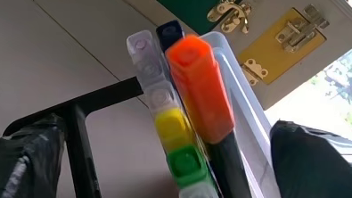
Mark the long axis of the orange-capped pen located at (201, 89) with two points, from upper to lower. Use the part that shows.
(182, 38) and (220, 141)

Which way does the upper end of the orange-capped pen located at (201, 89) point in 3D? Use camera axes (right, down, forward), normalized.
(-0.33, -0.83, -0.45)

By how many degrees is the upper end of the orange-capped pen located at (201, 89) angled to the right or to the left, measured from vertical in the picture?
To the left by 20 deg.

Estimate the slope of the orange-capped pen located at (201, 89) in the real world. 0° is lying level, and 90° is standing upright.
30 deg.

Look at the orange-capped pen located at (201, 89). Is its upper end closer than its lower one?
Yes.

